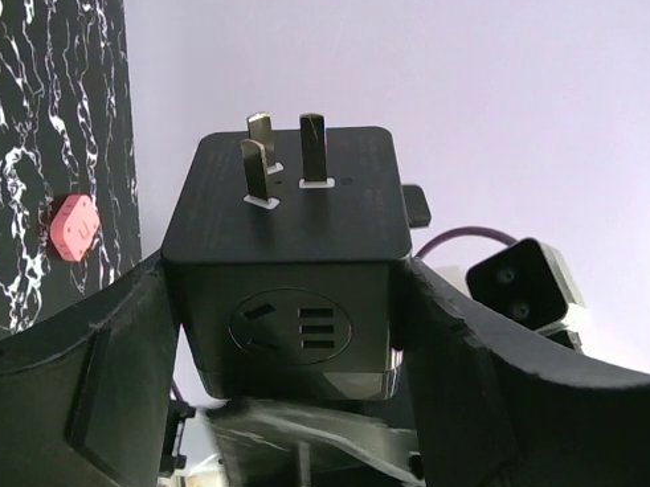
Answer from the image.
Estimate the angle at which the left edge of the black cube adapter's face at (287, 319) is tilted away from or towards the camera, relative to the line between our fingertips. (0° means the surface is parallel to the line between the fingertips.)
Away by 3°.
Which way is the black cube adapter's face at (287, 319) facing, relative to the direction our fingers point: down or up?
Up.
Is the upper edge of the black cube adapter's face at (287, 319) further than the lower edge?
No.
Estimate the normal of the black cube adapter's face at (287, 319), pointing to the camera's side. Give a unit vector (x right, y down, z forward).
(-0.02, 0.65, -0.76)
